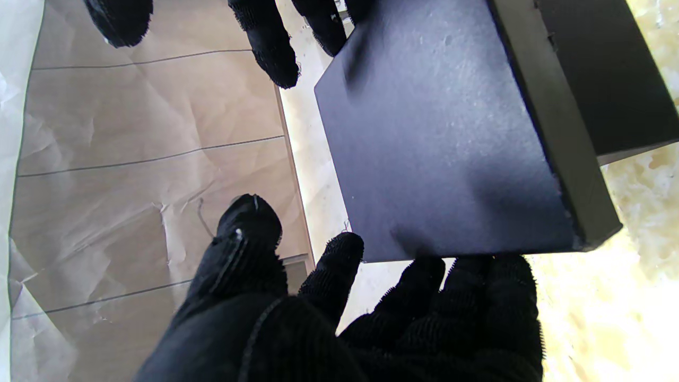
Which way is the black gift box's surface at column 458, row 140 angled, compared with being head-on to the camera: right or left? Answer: left
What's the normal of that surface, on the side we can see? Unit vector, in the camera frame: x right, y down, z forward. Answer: [-0.85, 0.18, -0.49]
